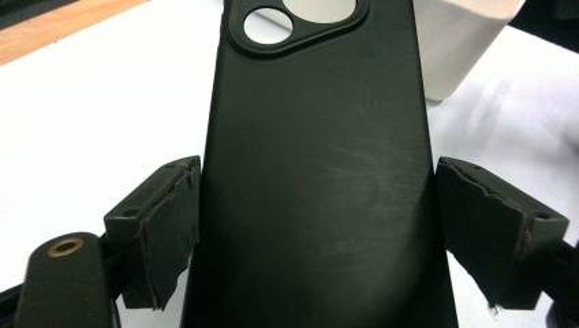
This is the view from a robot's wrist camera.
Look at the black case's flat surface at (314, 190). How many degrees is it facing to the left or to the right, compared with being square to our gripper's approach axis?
2 degrees left
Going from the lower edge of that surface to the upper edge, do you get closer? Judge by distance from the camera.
no
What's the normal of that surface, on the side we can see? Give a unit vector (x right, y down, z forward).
x=-0.03, y=-0.30, z=-0.95
